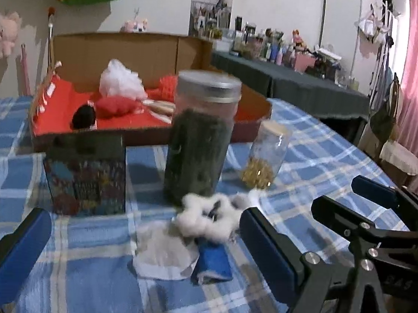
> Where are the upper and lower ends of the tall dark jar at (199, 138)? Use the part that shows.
(214, 70) and (180, 206)
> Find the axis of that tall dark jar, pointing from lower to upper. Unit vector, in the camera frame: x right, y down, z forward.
[0.25, -0.84, -0.48]
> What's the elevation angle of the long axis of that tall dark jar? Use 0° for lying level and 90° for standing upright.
87°
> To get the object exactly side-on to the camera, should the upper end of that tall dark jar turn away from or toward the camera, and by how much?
turn it away from the camera by 28°
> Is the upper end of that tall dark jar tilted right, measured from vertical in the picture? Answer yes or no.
yes
